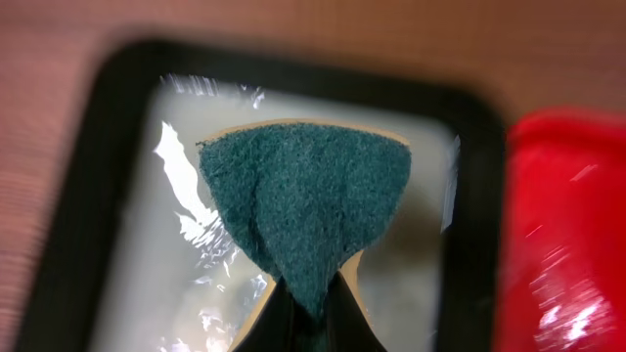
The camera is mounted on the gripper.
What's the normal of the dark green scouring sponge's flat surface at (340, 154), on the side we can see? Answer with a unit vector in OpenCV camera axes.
[0.04, 0.00, -1.00]
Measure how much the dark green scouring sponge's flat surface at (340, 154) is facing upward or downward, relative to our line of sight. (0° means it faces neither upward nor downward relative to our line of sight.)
up by 4 degrees
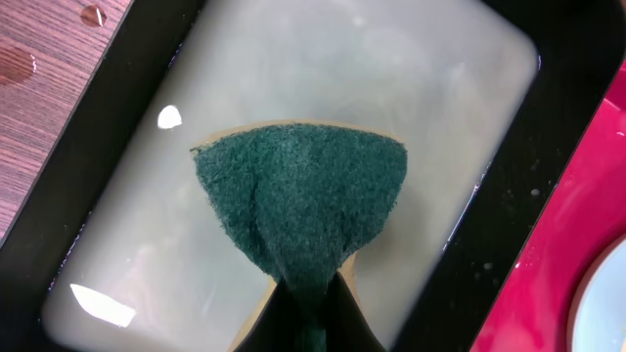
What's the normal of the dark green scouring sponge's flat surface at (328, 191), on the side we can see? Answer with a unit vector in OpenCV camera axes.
[0.15, 0.01, -0.99]
